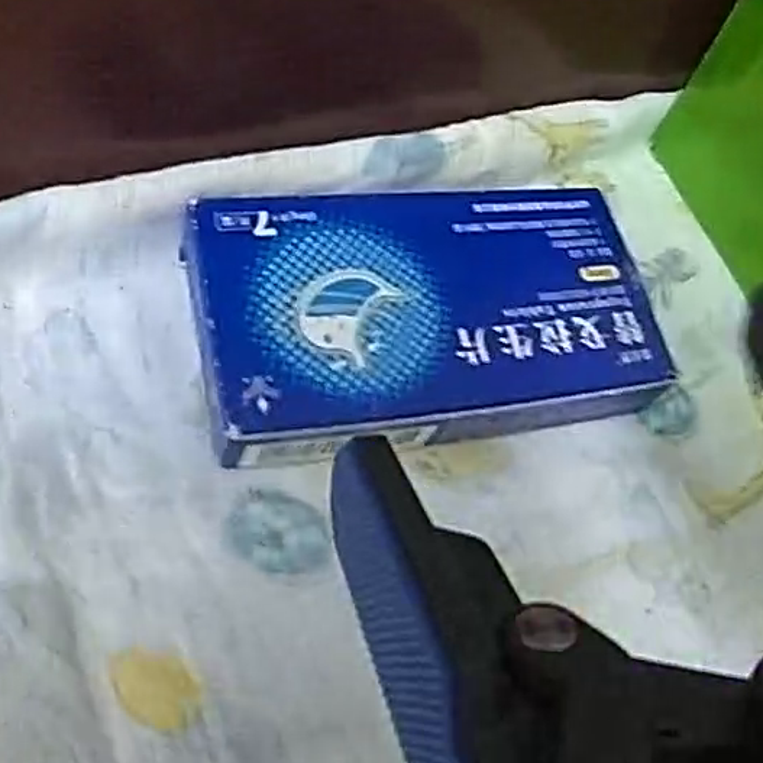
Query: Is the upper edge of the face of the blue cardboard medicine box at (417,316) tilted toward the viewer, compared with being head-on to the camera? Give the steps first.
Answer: Normal (right, down, forward): [0.29, -0.41, -0.86]
Result: nope
